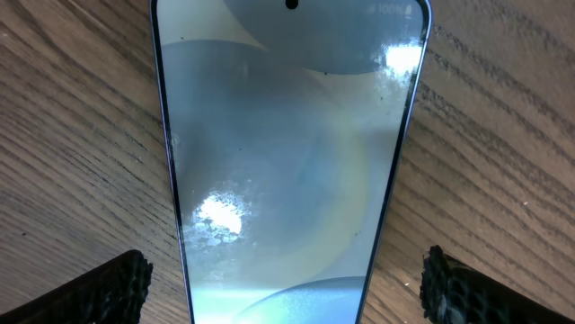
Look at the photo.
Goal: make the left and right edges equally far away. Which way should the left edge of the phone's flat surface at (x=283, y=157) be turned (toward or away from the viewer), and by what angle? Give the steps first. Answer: Normal (right, down, forward): (0.03, 0.40, -0.92)
Result: turn it away from the viewer by 1 degree
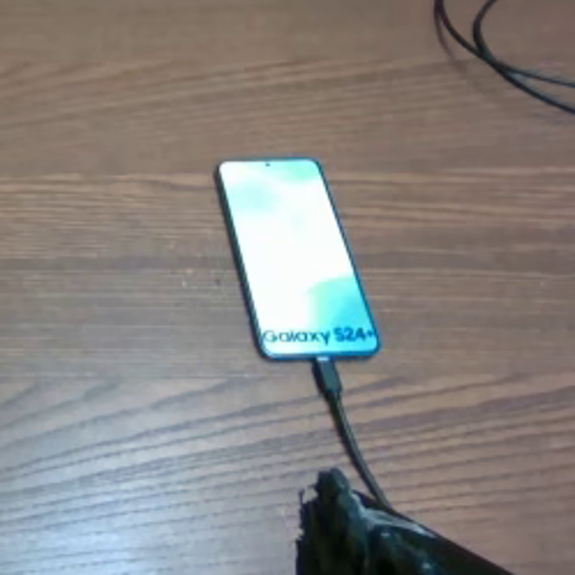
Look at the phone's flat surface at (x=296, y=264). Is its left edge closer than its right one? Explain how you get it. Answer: Normal (right, down, forward): (0.32, -0.51, -0.80)
Result: yes
